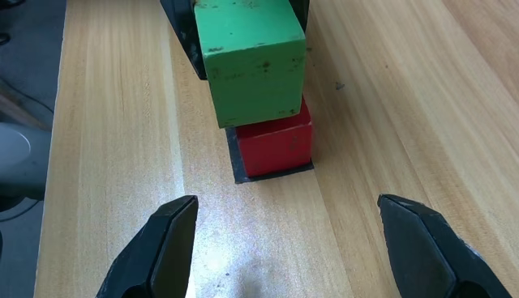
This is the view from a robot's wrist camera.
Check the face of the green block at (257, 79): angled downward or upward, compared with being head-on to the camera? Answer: down
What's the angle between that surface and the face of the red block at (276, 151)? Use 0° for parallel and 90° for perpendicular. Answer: 6 deg
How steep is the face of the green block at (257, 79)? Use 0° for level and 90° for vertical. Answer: 81 deg
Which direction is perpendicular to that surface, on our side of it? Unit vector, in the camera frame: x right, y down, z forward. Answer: (0.14, 0.70, -0.70)
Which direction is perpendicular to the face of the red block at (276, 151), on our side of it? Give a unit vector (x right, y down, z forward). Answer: (0.20, 0.75, -0.63)
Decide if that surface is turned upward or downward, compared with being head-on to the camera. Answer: down
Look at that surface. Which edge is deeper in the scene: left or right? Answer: right
